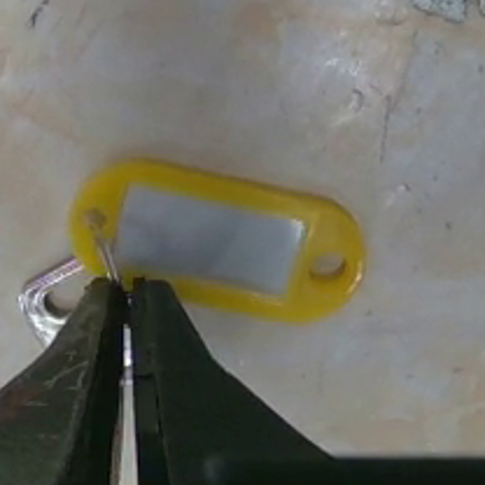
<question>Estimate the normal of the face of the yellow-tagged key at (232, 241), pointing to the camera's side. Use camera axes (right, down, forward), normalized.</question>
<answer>[0.04, 0.48, -0.87]</answer>
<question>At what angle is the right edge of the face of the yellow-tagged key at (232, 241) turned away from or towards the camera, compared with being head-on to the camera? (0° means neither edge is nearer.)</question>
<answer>2 deg away.</answer>
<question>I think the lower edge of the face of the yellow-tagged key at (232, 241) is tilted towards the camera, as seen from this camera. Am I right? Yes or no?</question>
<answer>No.</answer>
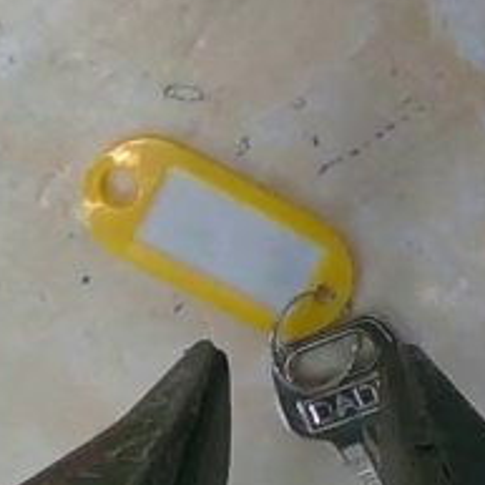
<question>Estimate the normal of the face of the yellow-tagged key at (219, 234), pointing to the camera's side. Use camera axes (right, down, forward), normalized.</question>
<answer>[-0.05, 0.24, -0.97]</answer>
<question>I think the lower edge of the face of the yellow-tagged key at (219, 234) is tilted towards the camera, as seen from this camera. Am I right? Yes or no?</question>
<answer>No.</answer>
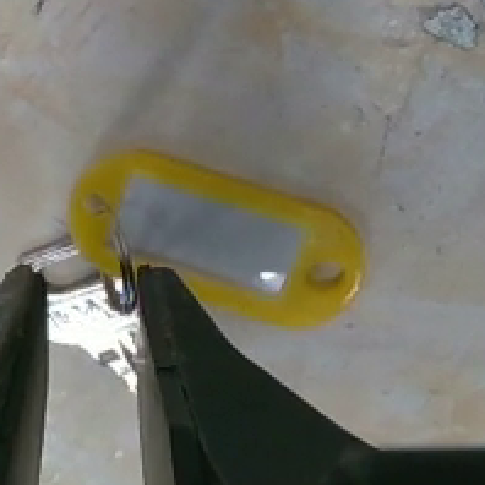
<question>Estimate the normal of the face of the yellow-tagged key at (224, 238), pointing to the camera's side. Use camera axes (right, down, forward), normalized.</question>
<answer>[-0.04, 0.54, -0.84]</answer>
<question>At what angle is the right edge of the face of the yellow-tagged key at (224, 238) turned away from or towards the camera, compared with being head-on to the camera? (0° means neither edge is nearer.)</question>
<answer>4 deg towards.</answer>
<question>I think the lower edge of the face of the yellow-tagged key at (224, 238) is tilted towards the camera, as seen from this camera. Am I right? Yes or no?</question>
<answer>No.</answer>
